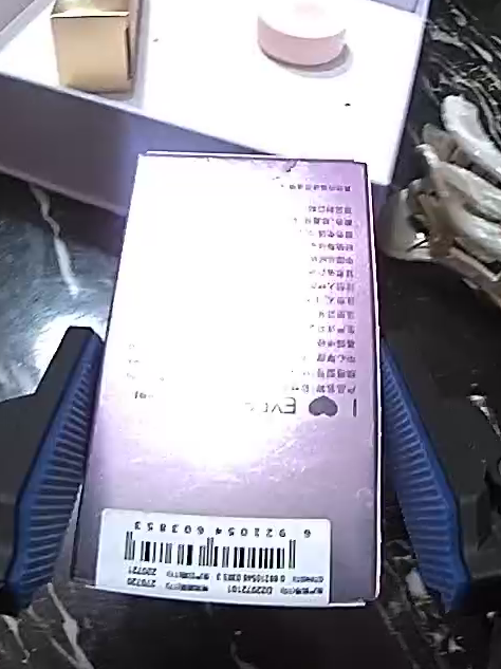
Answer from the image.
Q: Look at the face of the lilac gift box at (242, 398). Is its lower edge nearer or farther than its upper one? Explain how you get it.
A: Normal (right, down, forward): (0.02, -0.38, -0.92)
Result: Nearer.
